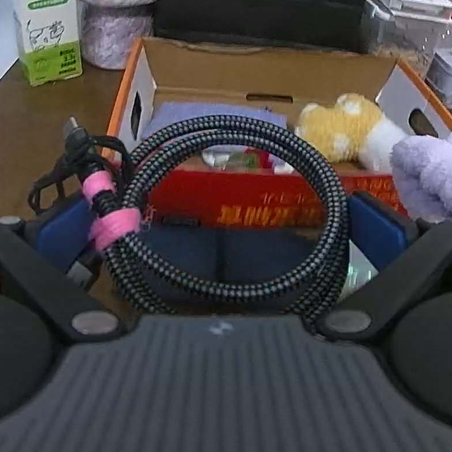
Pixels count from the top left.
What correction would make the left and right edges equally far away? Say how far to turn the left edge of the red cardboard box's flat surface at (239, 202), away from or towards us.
turn it away from us by 6°
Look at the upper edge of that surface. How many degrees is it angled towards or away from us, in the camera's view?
towards by 47°
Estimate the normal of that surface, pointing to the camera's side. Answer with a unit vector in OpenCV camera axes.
x=0.05, y=0.77, z=-0.64
